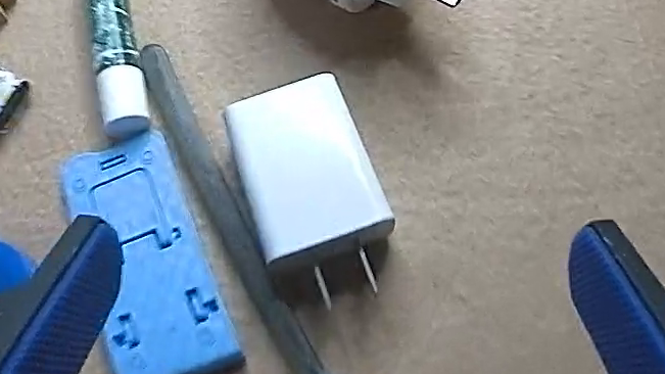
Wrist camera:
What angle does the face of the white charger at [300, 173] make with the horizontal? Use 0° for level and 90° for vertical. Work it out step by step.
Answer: Normal (right, down, forward): x=-0.05, y=-0.30, z=-0.95
Up: x=-0.05, y=-0.30, z=-0.95
Result: 0 degrees
